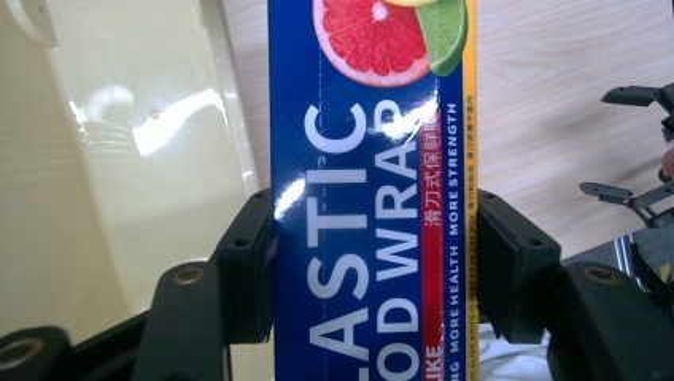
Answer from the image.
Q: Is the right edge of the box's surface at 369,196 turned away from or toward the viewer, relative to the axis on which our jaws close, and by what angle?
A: 2° away
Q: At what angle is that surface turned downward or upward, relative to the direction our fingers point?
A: 18° up
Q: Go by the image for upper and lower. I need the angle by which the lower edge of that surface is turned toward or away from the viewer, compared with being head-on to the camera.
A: 1° away
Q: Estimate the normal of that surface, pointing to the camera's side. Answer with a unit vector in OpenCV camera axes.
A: (0.04, -0.01, -1.00)
